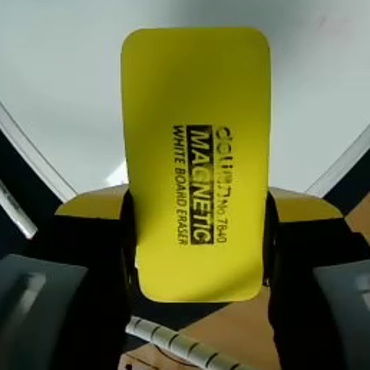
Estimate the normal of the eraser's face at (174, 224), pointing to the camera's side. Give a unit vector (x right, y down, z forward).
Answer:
(-0.03, 0.35, -0.94)
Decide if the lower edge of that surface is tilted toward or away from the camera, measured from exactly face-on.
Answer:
Away.
